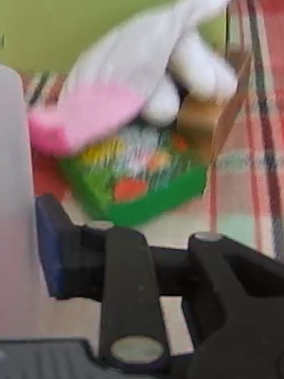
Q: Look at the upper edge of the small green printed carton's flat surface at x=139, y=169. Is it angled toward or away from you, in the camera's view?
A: away from me
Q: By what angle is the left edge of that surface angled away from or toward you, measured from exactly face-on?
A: 1° toward me
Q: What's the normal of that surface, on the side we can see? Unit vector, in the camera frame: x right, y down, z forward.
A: x=0.02, y=-0.71, z=-0.70
